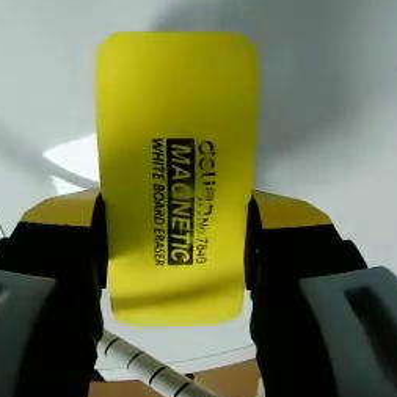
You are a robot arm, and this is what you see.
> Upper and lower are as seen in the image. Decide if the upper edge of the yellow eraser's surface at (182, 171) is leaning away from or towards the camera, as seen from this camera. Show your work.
Normal (right, down, forward): (0.10, 0.35, -0.93)
Result: towards
